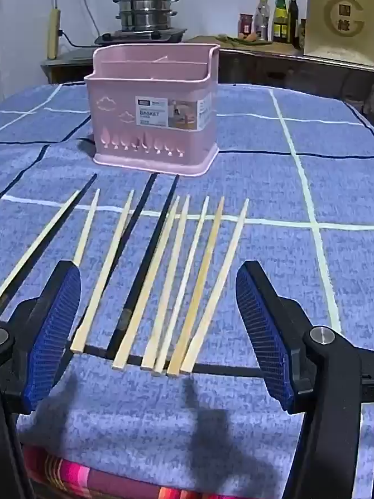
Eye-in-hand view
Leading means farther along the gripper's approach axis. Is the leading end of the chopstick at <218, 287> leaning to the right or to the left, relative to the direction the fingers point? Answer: to the right
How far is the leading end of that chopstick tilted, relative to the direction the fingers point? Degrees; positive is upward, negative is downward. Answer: 15
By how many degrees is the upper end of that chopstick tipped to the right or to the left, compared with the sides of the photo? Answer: 20 degrees to the right
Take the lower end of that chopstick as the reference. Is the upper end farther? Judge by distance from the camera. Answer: yes
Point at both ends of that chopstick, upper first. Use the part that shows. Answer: <248, 199> and <184, 373>
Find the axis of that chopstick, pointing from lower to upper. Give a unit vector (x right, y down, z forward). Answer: x=0.31, y=-0.61, z=0.73
